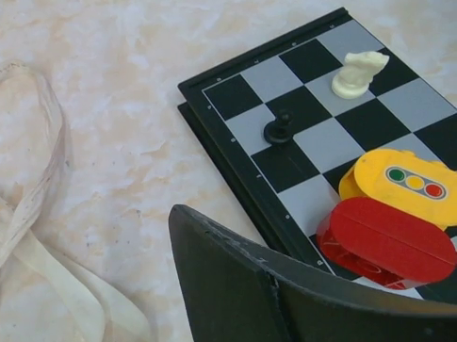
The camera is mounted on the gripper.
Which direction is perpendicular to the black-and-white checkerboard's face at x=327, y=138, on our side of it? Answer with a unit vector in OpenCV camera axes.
[0.10, -0.40, -0.91]

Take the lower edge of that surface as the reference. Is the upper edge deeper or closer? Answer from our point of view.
deeper

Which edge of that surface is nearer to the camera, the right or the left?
left

